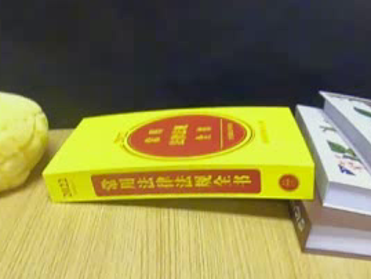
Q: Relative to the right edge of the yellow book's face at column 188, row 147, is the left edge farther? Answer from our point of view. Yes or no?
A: Yes.
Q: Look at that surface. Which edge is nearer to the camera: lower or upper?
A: Lower.
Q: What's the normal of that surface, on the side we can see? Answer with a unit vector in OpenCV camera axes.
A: (-0.12, -0.90, -0.42)
